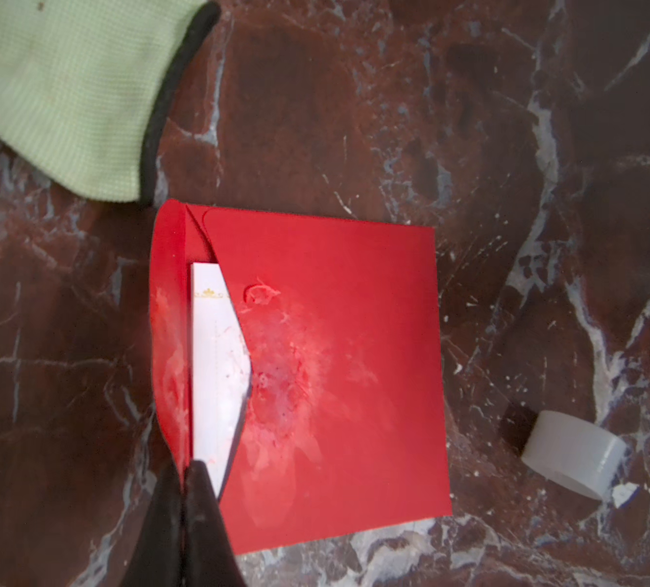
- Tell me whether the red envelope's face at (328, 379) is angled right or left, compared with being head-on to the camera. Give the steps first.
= Normal (right, down, forward): [0.62, -0.08, -0.78]
Result: Right.
